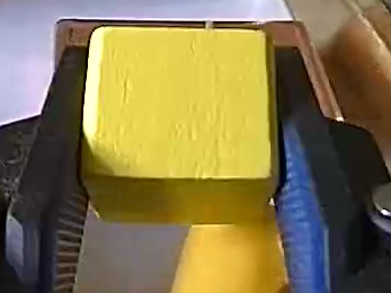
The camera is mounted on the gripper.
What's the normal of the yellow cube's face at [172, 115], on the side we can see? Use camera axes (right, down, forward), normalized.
x=0.02, y=-0.33, z=-0.94
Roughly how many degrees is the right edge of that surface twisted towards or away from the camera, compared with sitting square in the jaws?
0°
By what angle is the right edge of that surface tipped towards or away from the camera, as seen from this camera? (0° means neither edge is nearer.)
0°
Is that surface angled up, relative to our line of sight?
yes
